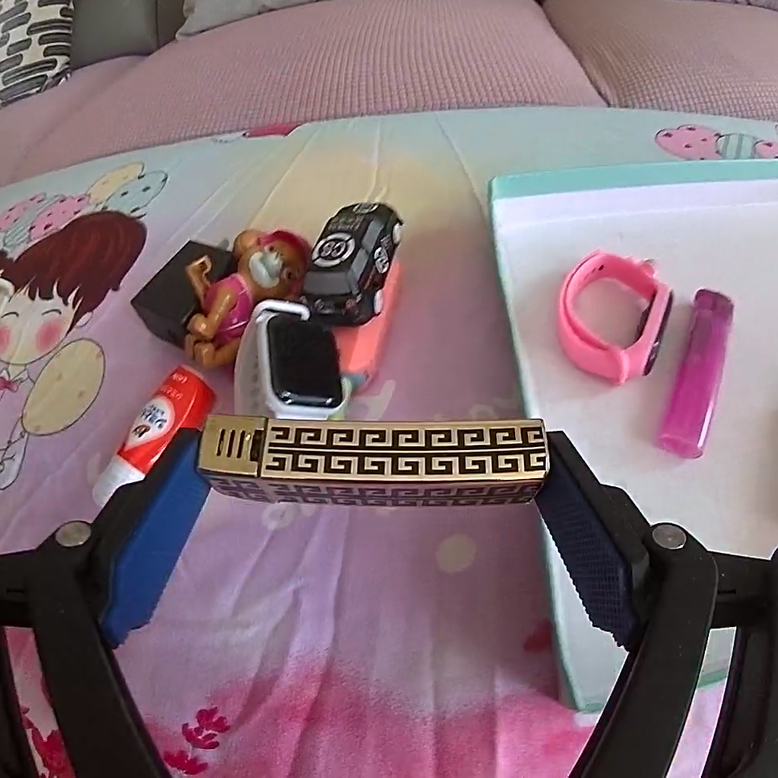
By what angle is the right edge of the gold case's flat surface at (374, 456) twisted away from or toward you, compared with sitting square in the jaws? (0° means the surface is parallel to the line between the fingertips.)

Toward by 2 deg.

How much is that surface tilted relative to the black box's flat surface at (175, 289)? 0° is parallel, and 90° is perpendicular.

6 deg.

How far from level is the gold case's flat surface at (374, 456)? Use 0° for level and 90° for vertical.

10 deg.

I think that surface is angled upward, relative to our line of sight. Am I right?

Yes.

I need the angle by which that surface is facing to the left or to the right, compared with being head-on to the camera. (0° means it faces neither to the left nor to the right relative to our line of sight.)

Left by 1 deg.

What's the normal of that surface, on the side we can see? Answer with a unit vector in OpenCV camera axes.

(0.00, -0.54, -0.84)

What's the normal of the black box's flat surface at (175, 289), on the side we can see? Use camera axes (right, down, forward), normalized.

(-0.10, -0.51, -0.85)

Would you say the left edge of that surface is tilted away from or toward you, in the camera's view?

Away.

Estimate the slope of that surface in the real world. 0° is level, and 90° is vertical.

4 deg.

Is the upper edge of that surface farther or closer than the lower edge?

Farther.

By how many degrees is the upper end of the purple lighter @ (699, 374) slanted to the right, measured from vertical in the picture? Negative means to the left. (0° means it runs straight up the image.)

14

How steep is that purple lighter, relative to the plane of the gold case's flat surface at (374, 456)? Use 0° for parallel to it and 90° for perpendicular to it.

8 deg.

